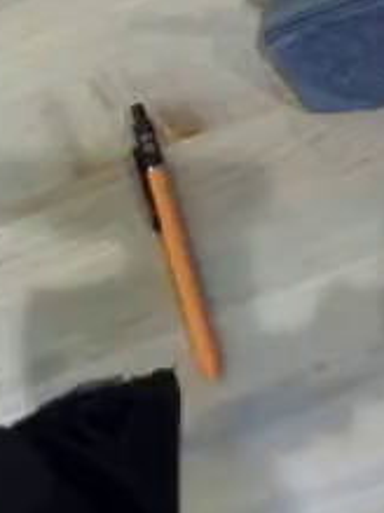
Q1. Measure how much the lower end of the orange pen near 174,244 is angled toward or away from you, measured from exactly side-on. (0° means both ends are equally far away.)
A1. 2° away from me

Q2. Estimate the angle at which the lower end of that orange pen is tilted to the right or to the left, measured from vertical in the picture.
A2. 17° to the right

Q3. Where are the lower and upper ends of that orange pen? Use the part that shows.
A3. 214,379 and 132,105

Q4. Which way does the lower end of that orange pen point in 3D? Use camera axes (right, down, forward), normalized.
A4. [0.28, 0.96, 0.05]

